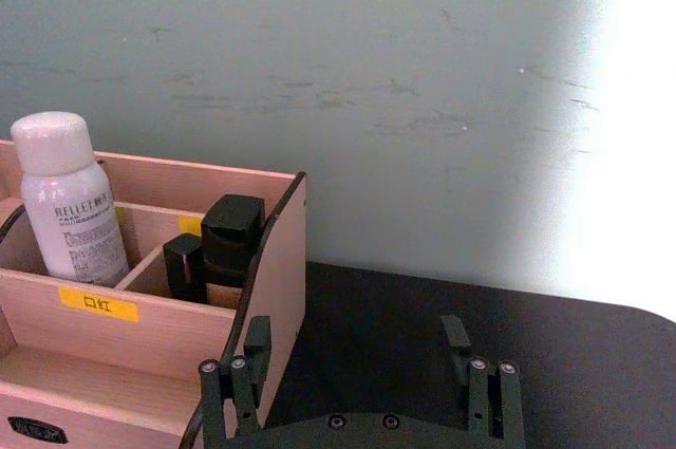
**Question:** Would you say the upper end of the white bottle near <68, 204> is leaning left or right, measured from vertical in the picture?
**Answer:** left

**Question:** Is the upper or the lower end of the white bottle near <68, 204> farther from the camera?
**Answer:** lower

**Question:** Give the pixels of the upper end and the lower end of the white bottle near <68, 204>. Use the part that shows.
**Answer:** <40, 113> and <95, 291>

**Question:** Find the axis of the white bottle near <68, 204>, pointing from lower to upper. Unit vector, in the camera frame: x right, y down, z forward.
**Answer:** (-0.03, -0.89, -0.45)

